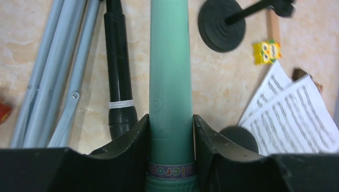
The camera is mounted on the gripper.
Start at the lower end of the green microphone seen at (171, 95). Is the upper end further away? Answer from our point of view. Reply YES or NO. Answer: YES
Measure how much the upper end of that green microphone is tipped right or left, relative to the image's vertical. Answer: 1° left
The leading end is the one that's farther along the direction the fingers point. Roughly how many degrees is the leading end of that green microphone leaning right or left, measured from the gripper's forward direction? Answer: 1° left
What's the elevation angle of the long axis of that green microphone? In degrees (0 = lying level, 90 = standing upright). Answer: 9°
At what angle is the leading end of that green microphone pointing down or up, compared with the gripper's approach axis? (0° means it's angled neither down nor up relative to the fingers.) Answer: 33° up
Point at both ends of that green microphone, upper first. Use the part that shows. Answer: (170, 0) and (173, 191)
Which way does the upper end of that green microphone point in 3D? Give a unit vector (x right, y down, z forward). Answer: [-0.01, -0.99, 0.12]
